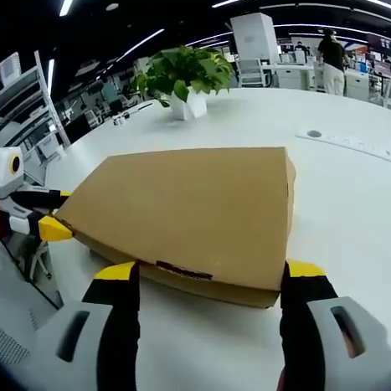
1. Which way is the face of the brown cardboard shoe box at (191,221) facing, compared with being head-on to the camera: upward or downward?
Up
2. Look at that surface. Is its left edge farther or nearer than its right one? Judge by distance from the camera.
Farther
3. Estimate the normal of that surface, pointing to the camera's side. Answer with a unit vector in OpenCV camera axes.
[-0.27, -0.71, -0.66]
